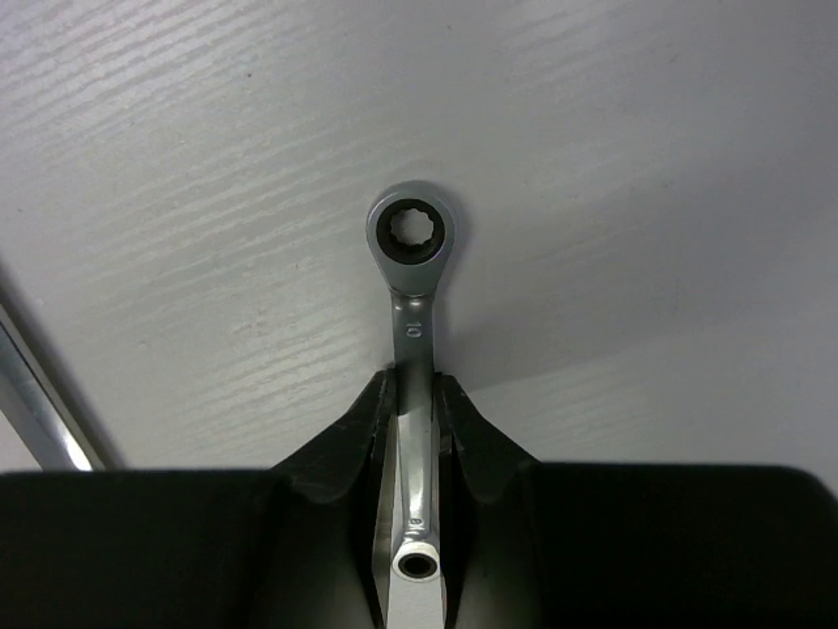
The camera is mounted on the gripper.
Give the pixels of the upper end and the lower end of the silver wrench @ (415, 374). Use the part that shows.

(409, 182) and (421, 581)

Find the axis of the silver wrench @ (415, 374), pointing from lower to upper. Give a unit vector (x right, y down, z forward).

(-0.02, -0.92, -0.38)

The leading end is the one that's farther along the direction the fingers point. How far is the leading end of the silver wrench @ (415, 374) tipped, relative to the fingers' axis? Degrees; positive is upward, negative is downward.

63

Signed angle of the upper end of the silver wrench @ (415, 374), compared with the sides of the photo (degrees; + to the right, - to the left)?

-2

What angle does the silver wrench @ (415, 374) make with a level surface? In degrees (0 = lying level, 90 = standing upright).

5°

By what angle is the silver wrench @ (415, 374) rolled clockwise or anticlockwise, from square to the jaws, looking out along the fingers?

1° anticlockwise

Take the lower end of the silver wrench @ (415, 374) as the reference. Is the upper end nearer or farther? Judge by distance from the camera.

nearer

